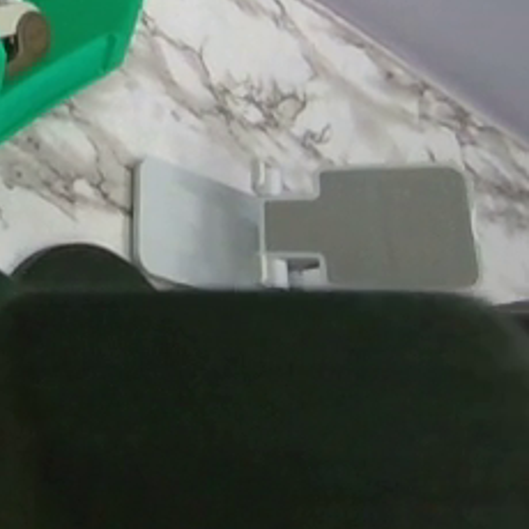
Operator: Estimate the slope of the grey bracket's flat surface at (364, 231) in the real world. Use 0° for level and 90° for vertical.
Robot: 64°.
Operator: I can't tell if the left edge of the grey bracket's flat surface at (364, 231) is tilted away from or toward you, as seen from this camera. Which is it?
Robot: Away from me.
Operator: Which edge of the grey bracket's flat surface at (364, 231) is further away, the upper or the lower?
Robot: The upper edge.
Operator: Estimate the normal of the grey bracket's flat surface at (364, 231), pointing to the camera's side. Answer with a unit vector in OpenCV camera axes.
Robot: [-0.23, -0.17, -0.96]
